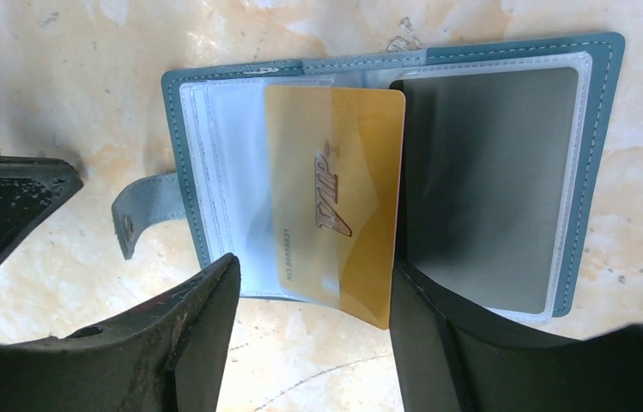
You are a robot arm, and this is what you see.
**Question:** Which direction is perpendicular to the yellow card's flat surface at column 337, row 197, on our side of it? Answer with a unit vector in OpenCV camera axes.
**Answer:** [-0.51, 0.28, -0.81]

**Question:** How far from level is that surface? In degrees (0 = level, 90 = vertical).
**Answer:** 19°

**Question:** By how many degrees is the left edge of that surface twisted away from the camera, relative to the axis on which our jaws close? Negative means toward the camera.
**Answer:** 31

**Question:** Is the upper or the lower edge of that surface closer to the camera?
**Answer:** the upper edge

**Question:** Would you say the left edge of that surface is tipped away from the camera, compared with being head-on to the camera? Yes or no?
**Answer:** yes

